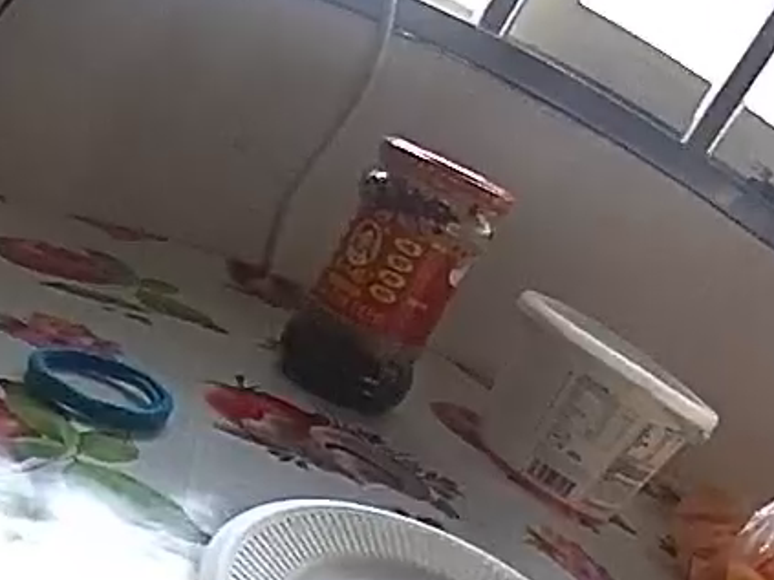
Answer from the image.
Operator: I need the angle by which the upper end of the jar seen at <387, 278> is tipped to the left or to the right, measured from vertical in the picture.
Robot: 27° right
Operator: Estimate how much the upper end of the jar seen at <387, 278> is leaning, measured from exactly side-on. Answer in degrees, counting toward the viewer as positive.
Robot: 9
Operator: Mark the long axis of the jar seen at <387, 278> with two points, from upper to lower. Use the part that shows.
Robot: <448, 159> and <326, 399>
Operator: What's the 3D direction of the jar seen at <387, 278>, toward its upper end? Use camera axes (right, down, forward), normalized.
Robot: (0.43, -0.89, -0.17)
